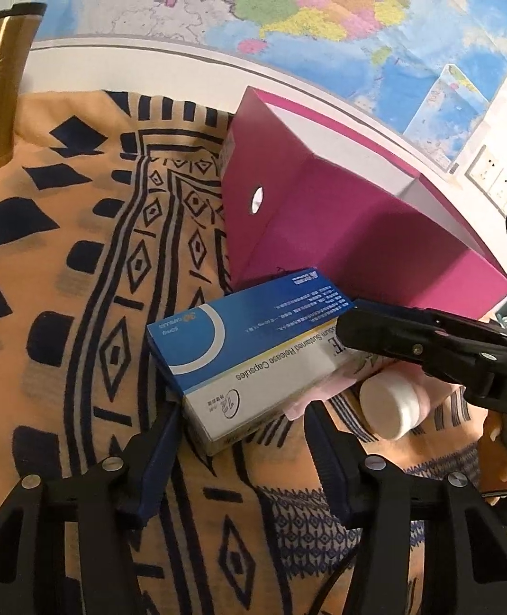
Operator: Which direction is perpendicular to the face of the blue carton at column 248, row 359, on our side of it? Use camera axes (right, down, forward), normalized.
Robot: x=0.21, y=-0.61, z=-0.77
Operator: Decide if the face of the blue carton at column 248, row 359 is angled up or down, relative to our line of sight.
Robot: Up
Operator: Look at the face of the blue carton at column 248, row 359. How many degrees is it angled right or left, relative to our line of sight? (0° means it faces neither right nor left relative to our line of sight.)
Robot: 13° right
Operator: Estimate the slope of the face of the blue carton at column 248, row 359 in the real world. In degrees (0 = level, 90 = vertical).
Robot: 12°
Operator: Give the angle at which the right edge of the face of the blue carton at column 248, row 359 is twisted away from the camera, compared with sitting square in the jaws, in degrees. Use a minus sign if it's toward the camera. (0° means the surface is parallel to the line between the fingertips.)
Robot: 10
